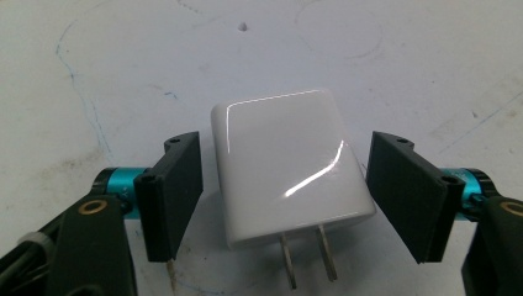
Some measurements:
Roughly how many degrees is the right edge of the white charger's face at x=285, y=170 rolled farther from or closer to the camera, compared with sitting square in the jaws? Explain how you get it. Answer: Normal (right, down, forward): [0.02, -0.40, -0.92]
Line between the fingertips: [1.00, 0.00, 0.00]
Result: 1 degree farther from the camera
